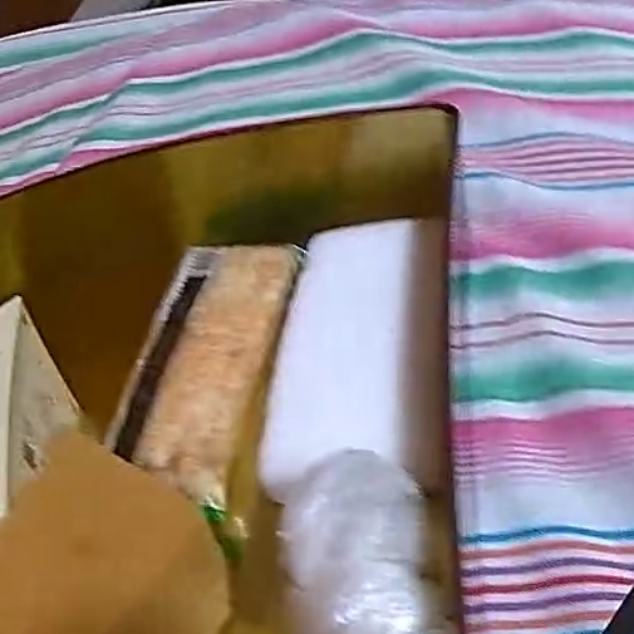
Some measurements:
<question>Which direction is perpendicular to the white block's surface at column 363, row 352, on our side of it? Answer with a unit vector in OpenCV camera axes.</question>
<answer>x=-0.32, y=-0.69, z=-0.66</answer>
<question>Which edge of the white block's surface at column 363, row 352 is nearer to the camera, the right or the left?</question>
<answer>The right edge</answer>
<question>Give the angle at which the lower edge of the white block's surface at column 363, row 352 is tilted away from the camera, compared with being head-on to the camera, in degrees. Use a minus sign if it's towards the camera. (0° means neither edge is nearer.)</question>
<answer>-43</answer>
